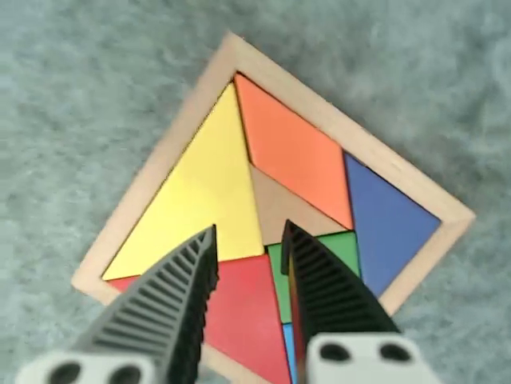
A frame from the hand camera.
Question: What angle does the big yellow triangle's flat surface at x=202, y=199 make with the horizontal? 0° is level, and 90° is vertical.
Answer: 4°

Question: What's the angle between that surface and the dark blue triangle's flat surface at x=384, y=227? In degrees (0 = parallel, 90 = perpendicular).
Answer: 3°

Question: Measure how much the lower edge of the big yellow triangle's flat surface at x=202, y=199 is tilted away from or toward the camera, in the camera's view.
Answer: 14° away from the camera

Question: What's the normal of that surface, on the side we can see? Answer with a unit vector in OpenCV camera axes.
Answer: (0.04, 0.23, -0.97)

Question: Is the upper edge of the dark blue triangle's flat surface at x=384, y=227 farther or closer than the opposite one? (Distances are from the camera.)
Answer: closer

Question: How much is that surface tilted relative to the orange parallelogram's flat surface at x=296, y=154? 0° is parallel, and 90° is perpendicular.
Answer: 2°

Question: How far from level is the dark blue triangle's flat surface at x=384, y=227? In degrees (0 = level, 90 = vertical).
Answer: 1°

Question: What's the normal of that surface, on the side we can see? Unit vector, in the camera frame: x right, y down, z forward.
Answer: (0.01, 0.27, -0.96)

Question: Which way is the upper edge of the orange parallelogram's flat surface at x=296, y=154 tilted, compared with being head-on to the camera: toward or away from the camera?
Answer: toward the camera

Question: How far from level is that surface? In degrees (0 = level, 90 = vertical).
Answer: 3°

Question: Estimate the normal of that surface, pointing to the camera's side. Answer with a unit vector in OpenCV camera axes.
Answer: (0.03, 0.26, -0.97)

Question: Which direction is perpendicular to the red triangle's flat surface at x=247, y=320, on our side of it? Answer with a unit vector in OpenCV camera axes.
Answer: (0.01, 0.28, -0.96)

